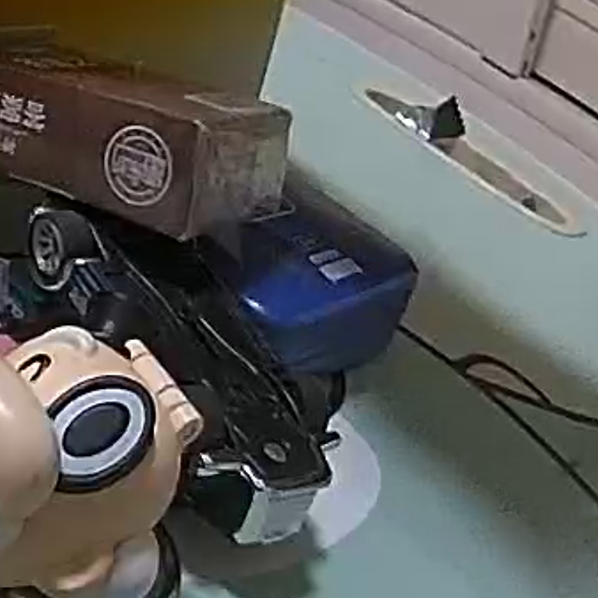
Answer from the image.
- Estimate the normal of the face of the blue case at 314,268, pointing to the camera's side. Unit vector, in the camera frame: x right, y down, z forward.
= x=0.47, y=-0.75, z=-0.46
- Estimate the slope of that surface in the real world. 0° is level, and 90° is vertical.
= 8 degrees.
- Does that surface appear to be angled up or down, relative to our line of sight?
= Up.
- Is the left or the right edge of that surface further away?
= Right.
